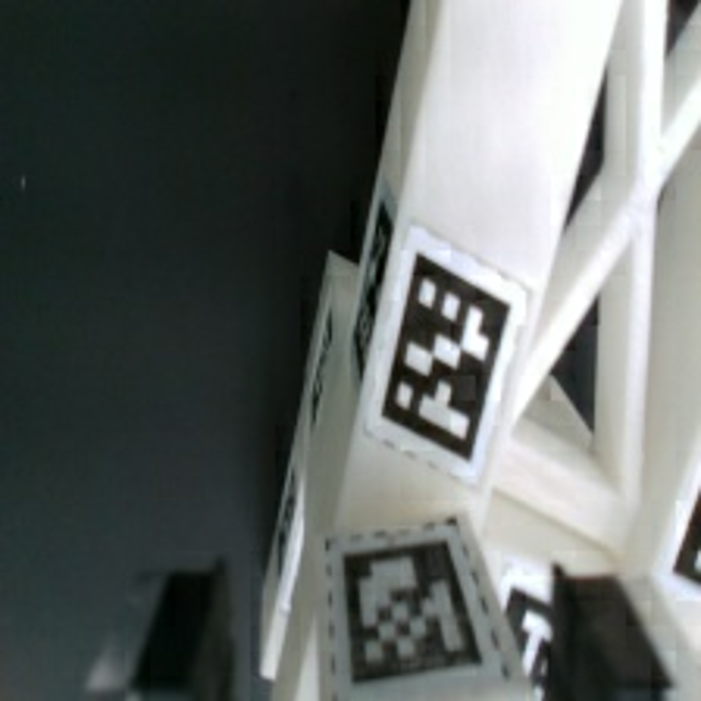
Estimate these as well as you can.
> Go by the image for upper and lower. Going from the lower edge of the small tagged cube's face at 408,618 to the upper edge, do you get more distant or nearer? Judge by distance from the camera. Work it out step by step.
Normal (right, down, forward): x=-0.02, y=-0.94, z=-0.34
Result: more distant
